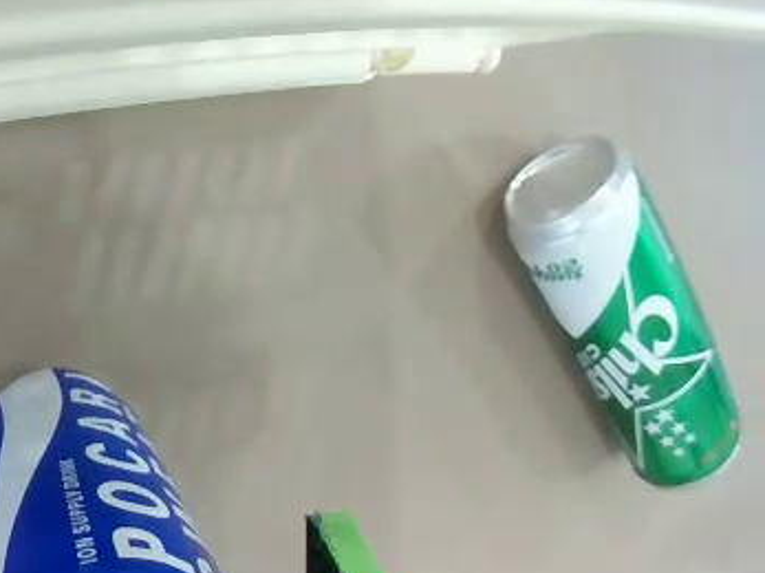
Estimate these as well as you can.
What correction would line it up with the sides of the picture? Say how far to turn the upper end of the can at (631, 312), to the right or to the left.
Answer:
Turn it to the right by 27 degrees
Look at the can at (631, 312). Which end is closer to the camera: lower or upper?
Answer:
The upper end
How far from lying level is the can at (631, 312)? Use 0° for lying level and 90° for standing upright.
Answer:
4 degrees
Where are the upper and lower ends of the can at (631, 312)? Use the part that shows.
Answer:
(541, 153) and (705, 477)
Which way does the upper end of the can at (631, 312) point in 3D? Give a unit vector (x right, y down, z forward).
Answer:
(-0.56, -0.75, -0.34)
